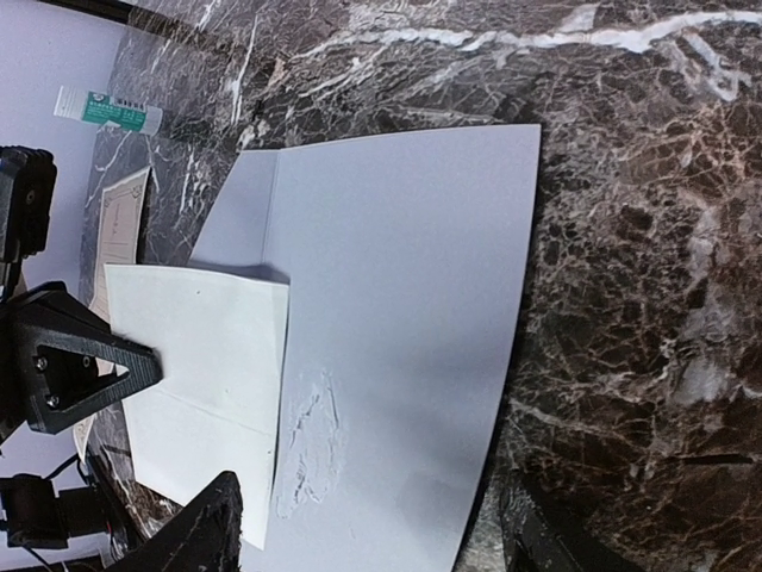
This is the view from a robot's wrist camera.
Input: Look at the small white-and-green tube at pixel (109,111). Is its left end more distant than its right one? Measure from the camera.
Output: no
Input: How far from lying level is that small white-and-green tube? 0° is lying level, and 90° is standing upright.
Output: 89 degrees
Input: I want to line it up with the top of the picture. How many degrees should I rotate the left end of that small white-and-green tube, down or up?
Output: turn it 13 degrees down
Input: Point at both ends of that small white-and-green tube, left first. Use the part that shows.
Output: (57,99) and (160,124)
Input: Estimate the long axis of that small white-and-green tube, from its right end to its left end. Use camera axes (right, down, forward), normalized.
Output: x=-0.62, y=-0.05, z=-0.78
